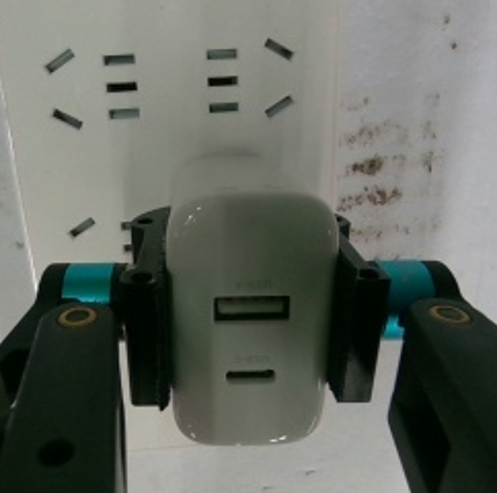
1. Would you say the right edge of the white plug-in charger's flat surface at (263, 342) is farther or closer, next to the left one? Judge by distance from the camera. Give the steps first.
Normal (right, down, forward): (0.17, 0.27, -0.95)
Result: Farther.
